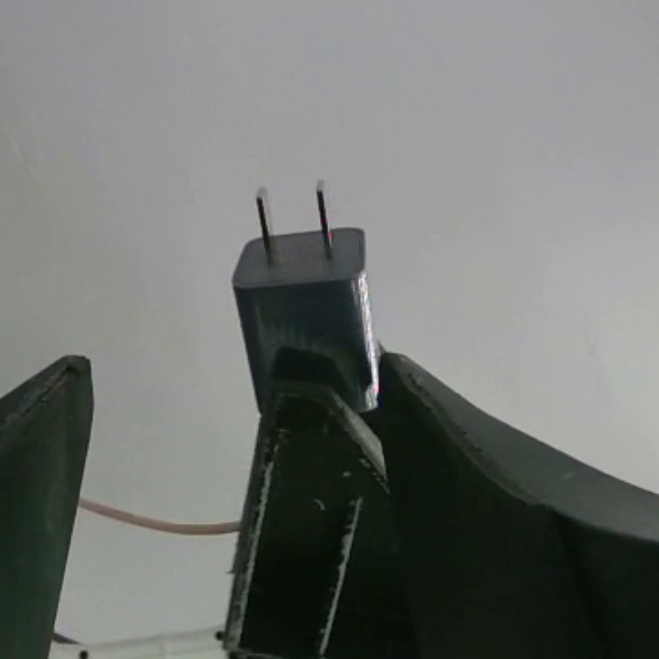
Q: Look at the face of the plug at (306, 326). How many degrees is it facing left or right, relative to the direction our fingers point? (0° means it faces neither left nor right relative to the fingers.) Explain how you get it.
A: Normal (right, down, forward): [-0.02, 0.49, -0.87]
Fingers: [-0.08, -0.81, 0.58]
Result: 8° left
